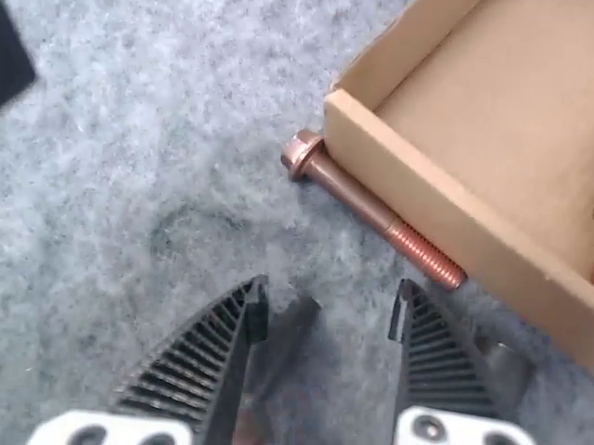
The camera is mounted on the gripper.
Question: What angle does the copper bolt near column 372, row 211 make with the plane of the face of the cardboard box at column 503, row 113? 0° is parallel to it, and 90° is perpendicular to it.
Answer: 4°

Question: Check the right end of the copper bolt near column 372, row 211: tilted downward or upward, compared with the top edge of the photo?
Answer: Down

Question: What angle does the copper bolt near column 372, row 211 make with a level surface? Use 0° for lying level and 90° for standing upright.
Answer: 6°

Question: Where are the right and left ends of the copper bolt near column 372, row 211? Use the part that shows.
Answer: column 460, row 284 and column 289, row 142

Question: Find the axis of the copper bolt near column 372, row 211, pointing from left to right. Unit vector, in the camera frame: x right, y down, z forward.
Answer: x=0.74, y=0.65, z=-0.18

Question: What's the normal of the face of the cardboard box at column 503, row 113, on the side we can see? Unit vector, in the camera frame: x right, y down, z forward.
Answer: x=-0.04, y=-0.34, z=-0.94

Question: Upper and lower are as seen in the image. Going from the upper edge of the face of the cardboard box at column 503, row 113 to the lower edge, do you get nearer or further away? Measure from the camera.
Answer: Nearer

